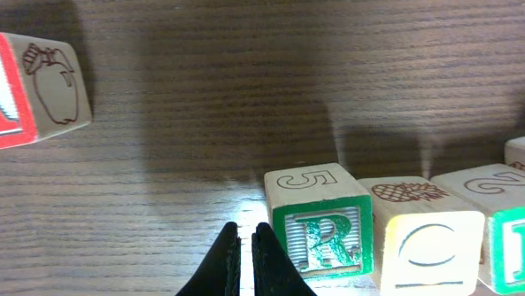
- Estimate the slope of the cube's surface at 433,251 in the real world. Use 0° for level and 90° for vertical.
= 1°
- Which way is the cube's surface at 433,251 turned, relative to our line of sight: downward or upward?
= downward
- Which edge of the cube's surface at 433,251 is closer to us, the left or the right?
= the left edge
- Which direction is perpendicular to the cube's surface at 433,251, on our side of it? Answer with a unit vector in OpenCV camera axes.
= (0.08, 0.24, -0.97)
